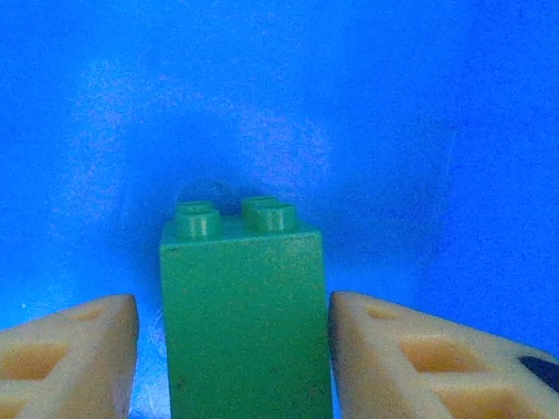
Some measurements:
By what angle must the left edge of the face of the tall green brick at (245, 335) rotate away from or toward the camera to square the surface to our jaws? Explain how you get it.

Normal (right, down, forward): [0.17, 0.12, -0.98]
Line between the fingertips: [0.99, -0.01, 0.11]
Result: Turn it away from the camera by 4°

